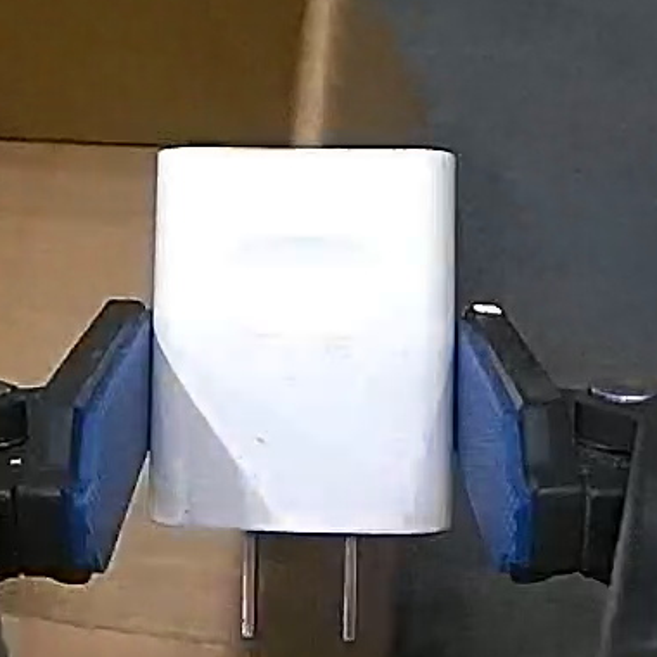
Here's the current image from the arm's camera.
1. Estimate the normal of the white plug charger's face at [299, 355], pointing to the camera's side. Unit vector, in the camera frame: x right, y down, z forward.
[-0.05, 0.02, -1.00]
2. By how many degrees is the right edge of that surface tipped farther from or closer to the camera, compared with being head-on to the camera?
closer to the camera by 4 deg
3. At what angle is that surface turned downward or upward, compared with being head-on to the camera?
downward by 2 deg
